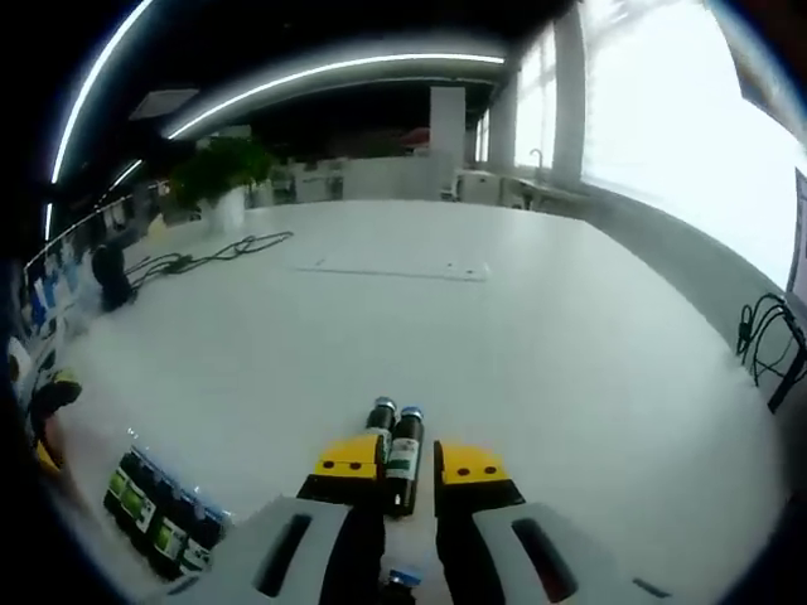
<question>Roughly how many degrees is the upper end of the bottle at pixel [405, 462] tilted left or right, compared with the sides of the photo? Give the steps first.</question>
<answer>Ends: upper [411, 406]; lower [398, 516]
Result: 7 degrees right.</answer>
